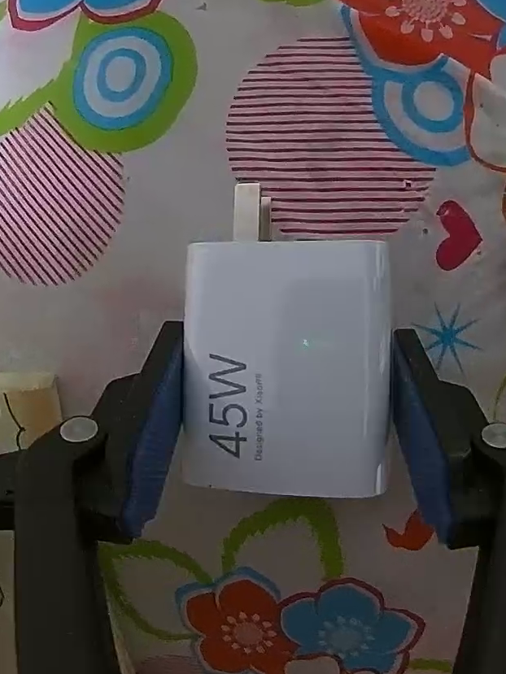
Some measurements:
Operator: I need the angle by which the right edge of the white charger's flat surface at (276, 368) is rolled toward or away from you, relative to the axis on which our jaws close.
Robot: 12° toward me.
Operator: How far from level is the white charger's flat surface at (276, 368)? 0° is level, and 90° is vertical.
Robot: 7°.
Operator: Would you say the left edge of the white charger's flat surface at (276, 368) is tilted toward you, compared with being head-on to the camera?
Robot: No.
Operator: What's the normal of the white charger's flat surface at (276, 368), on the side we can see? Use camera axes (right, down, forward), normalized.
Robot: (-0.25, -0.01, -0.97)
